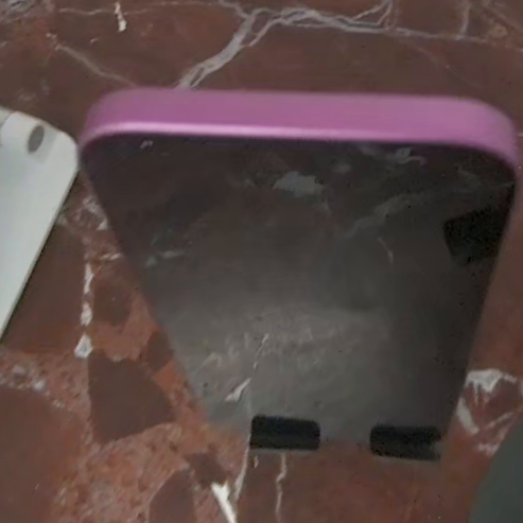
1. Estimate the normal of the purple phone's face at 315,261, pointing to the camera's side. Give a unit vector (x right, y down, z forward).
[-0.13, 0.89, -0.43]
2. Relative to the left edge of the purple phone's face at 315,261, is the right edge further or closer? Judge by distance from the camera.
Closer
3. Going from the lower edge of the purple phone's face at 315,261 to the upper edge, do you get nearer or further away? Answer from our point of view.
Nearer
